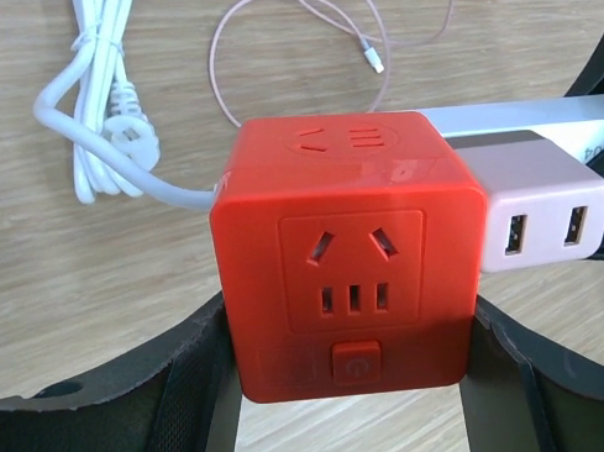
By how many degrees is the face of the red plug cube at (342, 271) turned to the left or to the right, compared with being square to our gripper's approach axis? Right by 6°.
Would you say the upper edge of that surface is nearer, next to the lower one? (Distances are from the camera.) Yes.
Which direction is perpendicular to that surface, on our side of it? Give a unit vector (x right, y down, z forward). [-0.01, 0.43, -0.90]
